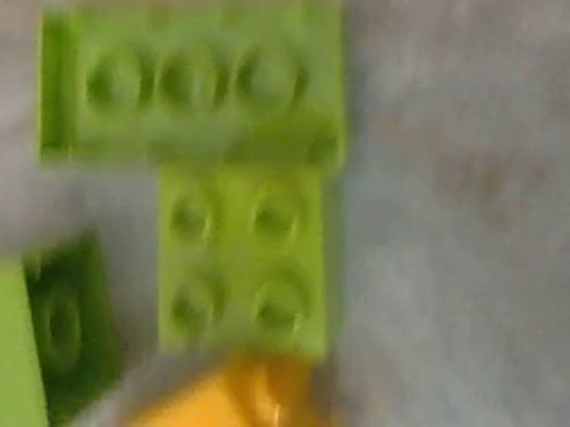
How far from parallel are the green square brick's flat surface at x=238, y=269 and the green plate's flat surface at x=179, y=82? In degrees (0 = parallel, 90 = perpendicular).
4 degrees
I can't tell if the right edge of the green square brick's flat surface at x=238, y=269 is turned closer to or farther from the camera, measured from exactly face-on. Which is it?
closer
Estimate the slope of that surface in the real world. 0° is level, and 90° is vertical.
3 degrees
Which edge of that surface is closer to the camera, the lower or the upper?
upper
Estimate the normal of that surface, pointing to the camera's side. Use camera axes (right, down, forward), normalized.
[-0.19, 0.14, -0.97]
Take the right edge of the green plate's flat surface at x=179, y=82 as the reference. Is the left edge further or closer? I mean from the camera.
further
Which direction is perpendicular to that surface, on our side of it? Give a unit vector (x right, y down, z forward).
[-0.22, 0.20, -0.95]
